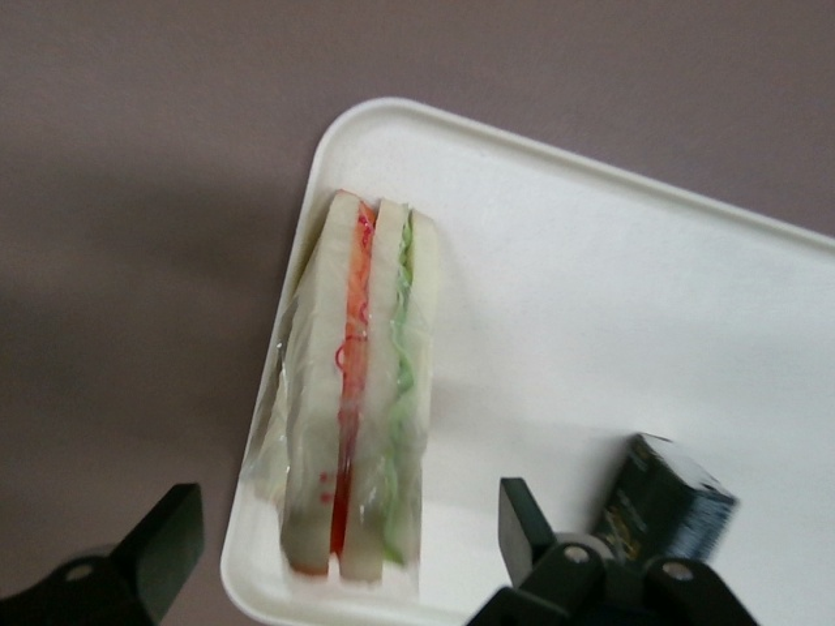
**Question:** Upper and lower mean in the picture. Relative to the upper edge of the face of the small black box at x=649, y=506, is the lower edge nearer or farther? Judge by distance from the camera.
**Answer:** Nearer

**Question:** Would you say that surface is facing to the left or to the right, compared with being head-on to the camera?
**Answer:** Left

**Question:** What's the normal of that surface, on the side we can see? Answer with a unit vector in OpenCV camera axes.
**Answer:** x=-0.95, y=-0.28, z=-0.14

